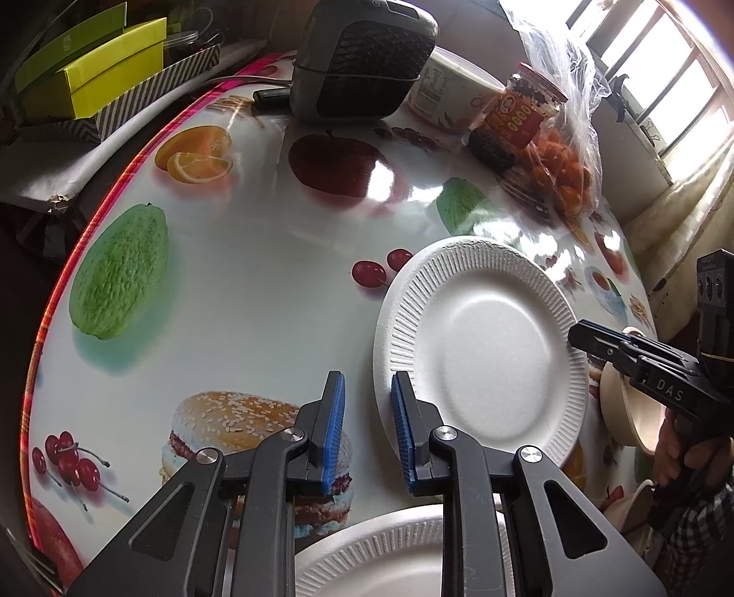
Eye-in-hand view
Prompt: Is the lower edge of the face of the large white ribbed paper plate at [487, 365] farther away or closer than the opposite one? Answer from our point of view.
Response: Closer.

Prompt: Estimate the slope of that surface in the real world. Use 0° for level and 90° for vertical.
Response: 2°.

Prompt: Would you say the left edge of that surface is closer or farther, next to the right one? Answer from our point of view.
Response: Closer.

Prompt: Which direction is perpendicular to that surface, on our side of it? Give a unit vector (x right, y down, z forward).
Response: x=0.28, y=-0.39, z=-0.88

